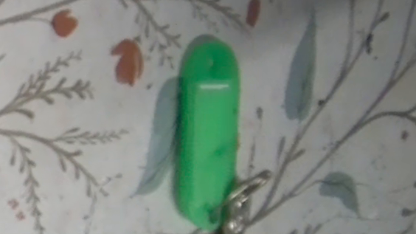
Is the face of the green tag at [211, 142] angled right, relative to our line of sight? Yep
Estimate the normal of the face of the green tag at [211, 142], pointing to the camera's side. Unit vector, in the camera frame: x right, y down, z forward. x=0.87, y=0.00, z=-0.50
